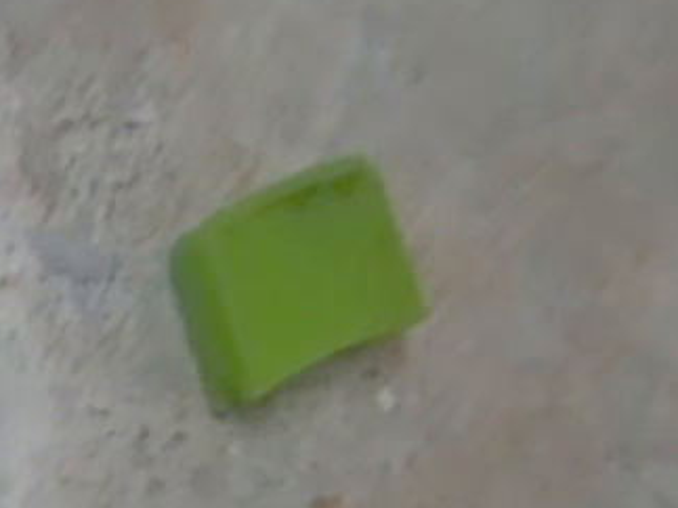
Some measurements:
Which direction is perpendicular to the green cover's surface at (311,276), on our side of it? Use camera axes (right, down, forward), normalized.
(0.48, -0.25, -0.84)
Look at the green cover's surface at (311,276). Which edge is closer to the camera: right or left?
Left.
